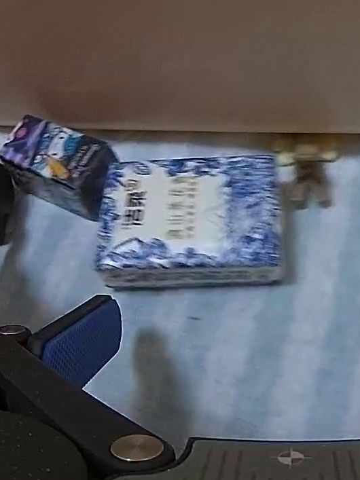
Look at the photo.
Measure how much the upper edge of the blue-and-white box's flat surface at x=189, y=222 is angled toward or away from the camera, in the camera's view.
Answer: Away from the camera by 33°
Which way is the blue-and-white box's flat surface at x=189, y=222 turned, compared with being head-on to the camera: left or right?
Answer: Left
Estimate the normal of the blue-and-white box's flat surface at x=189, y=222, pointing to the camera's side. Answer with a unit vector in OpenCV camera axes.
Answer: [-0.18, -0.50, -0.84]
